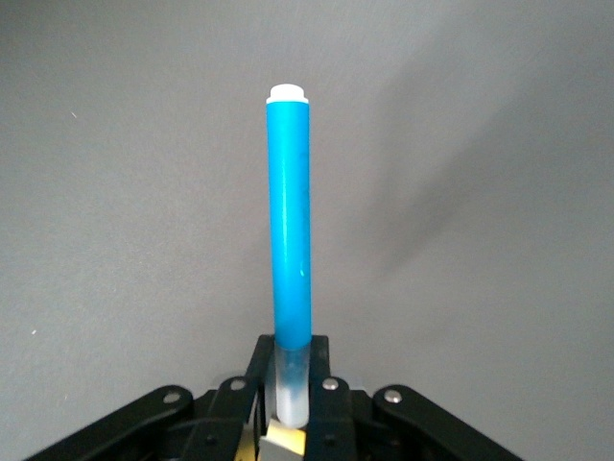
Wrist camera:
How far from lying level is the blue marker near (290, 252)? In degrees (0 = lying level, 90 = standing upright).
3°
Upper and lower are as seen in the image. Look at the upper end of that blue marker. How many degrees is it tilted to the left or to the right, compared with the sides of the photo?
1° left
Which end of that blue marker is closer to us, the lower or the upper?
upper
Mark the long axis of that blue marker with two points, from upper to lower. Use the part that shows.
(288, 84) and (292, 427)
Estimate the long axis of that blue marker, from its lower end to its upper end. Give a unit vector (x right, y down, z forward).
[0.00, -0.98, -0.22]
